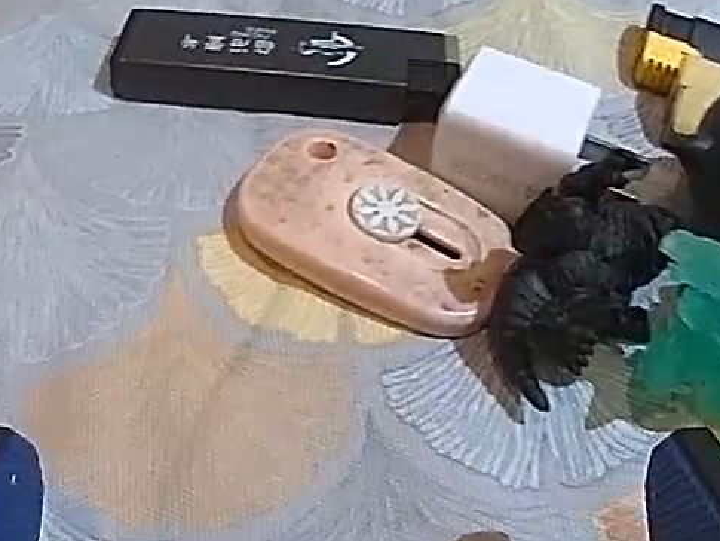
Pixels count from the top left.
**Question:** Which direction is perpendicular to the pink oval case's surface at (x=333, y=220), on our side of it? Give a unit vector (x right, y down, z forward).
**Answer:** (0.08, -0.59, -0.80)

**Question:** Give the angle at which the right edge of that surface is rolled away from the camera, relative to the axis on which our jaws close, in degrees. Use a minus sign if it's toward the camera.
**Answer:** 3

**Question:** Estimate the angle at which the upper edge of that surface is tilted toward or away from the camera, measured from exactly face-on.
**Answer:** 39 degrees away from the camera

